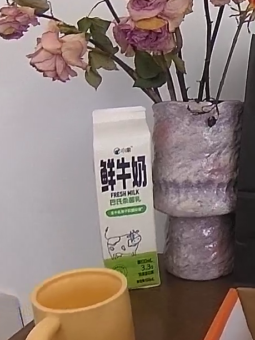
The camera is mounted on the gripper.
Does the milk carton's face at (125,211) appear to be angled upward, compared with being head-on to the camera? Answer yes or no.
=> No.
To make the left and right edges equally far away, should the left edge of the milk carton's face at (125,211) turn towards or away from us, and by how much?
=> Turn it away from us by 6 deg.
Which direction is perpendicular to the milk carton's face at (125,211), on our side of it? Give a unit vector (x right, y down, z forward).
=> x=0.10, y=0.11, z=-0.99
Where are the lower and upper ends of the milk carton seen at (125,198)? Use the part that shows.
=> (133,289) and (122,107)
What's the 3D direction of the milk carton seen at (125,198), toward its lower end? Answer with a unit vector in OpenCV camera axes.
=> x=0.06, y=0.99, z=0.10
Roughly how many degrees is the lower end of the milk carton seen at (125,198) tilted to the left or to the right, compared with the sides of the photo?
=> To the right by 3 deg.
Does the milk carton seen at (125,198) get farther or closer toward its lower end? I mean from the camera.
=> Farther.
